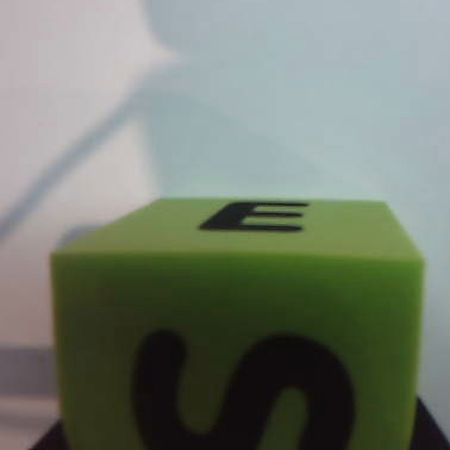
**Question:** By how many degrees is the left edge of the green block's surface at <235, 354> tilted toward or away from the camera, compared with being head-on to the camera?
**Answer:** 10° away from the camera

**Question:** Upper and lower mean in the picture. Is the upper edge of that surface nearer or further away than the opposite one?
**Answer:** Nearer

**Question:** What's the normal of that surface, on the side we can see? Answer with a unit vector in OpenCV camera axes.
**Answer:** (-0.18, 0.22, -0.96)

